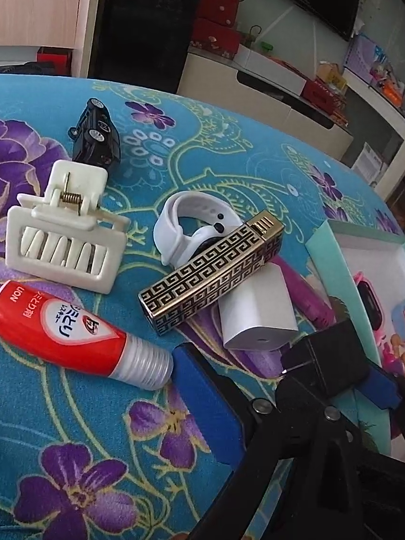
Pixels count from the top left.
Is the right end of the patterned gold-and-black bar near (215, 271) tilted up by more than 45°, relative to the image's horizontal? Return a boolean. false
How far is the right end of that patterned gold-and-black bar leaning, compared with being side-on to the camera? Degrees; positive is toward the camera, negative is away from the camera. -23
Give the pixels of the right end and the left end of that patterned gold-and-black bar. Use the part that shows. (280, 221) and (146, 316)
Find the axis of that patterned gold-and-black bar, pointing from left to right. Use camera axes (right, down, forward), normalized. (0.79, -0.51, 0.33)
